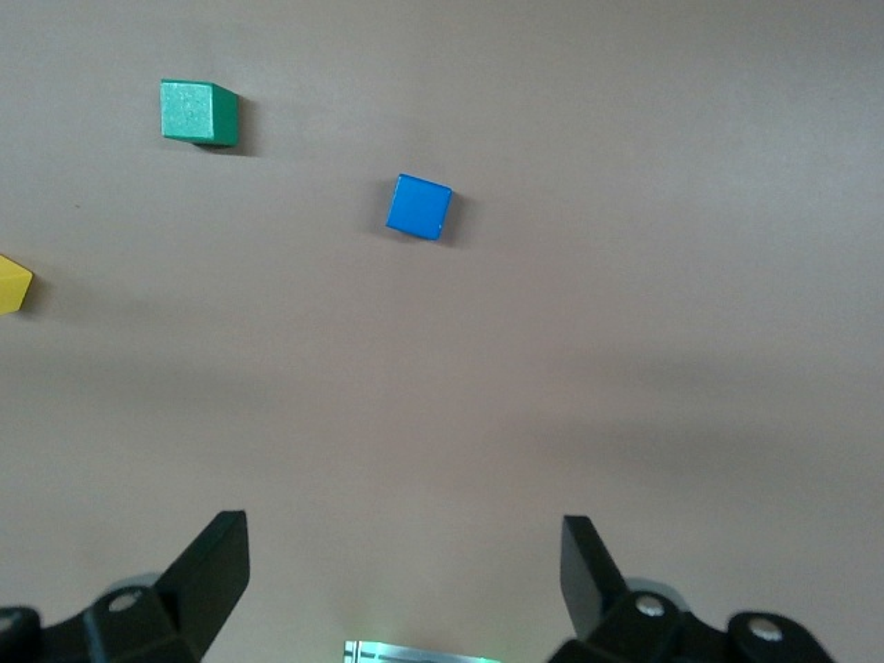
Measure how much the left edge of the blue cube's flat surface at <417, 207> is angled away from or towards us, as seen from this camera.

away by 6 degrees

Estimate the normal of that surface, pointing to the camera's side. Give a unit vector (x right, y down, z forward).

(-0.07, 0.19, -0.98)

